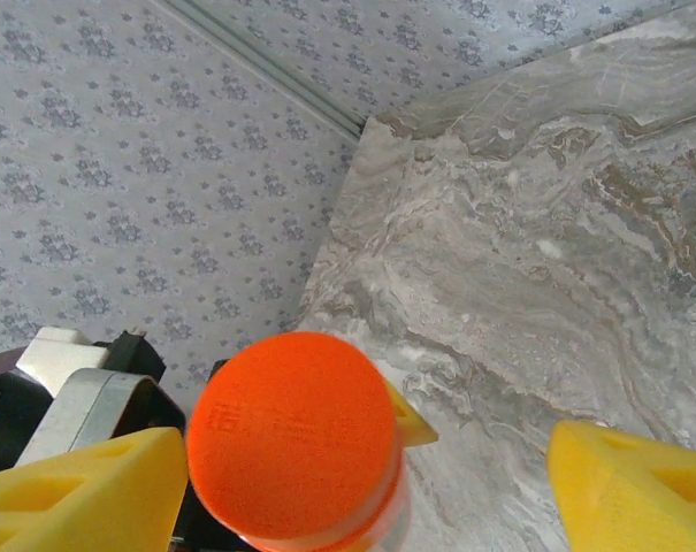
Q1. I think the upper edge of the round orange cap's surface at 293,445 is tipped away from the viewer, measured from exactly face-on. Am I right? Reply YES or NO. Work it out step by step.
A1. Normal (right, down, forward): (-0.06, -0.55, -0.83)
Result: YES

